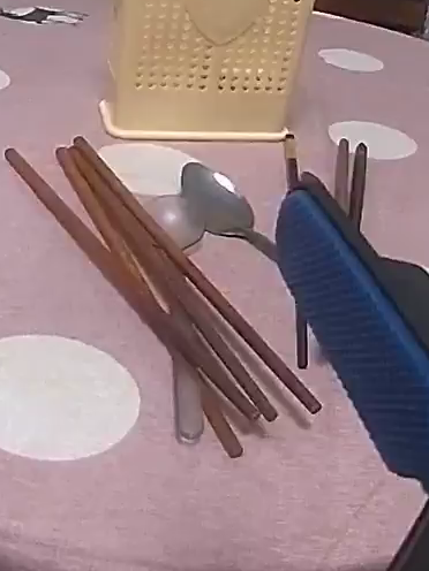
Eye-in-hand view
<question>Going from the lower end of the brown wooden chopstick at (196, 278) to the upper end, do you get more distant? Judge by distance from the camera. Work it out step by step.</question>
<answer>Ends: upper (73, 142); lower (320, 411)
Axis, lower to upper (right, down, forward): x=-0.56, y=-0.60, z=0.57
Result: yes</answer>
